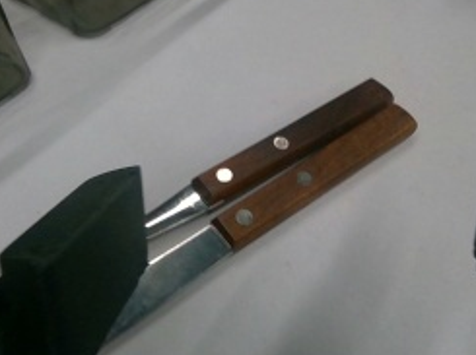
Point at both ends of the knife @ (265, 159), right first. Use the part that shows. (388, 89) and (141, 229)
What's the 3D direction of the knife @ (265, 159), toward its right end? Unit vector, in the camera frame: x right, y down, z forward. x=0.83, y=-0.48, z=0.29
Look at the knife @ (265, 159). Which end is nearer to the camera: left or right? The left end
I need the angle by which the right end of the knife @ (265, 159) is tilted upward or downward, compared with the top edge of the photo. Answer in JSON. {"direction": "up", "degrees": 30}
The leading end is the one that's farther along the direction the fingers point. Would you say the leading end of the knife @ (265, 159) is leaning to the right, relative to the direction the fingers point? Yes
